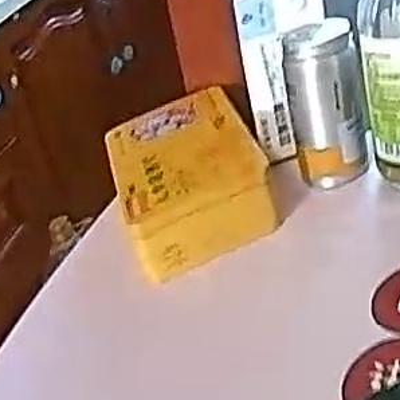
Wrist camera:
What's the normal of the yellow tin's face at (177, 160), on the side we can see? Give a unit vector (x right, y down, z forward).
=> [-0.29, -0.83, -0.47]
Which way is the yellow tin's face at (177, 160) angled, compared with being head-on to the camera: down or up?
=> Up
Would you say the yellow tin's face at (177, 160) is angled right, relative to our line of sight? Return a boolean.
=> False
